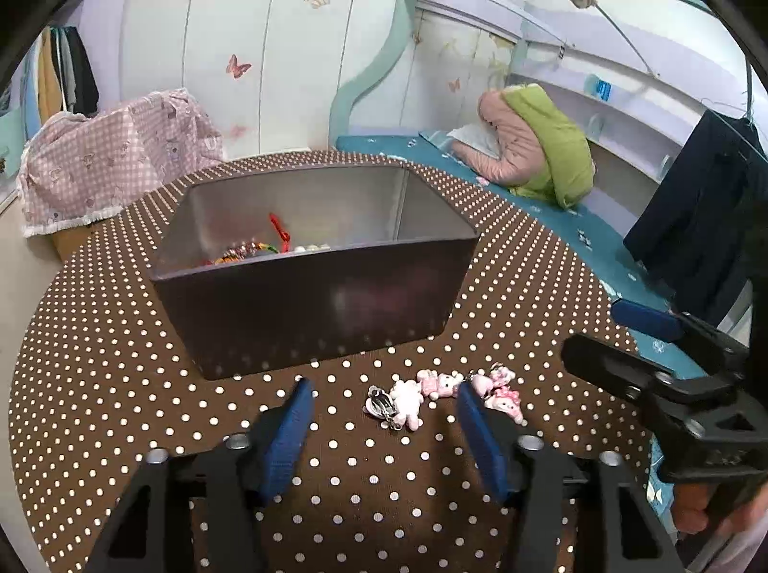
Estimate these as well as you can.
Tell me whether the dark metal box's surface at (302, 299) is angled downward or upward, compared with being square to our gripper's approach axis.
down

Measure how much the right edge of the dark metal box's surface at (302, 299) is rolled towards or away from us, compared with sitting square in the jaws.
away by 20°

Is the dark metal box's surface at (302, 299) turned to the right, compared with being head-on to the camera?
yep

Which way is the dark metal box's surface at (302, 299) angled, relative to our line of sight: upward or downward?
down

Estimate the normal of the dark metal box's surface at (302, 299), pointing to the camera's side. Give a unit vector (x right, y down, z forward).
(0.35, 0.65, -0.68)

